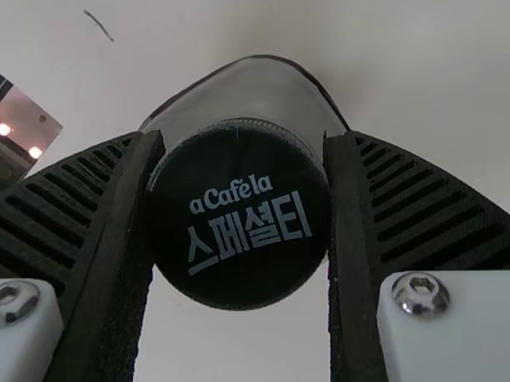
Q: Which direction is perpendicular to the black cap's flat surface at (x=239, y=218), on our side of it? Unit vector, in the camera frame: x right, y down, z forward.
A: [-0.09, 0.32, -0.94]
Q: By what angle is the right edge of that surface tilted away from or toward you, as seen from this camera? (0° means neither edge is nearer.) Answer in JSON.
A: {"direction": "toward", "degrees": 7}
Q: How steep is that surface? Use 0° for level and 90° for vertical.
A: 8 degrees
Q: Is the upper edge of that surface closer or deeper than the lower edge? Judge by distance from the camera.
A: Closer
